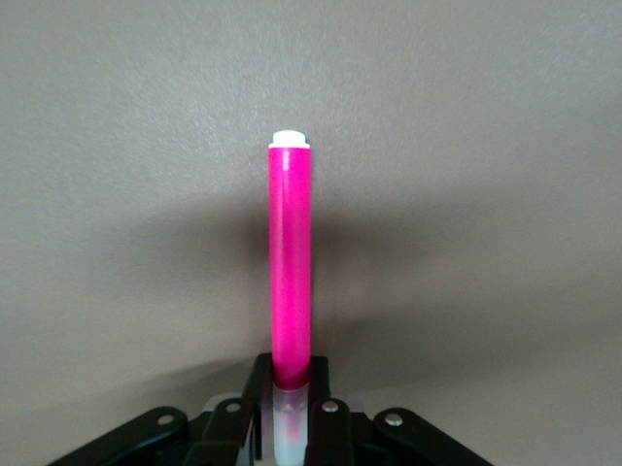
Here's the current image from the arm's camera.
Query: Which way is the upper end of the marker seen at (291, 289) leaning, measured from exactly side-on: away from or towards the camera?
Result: Towards the camera
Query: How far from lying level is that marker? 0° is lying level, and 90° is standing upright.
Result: 4 degrees
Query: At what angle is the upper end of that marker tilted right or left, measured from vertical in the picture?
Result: Left by 1 degree
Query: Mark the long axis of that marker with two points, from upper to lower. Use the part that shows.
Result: (287, 130) and (295, 465)
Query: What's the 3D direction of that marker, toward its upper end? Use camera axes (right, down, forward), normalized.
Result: [-0.01, -0.97, -0.23]
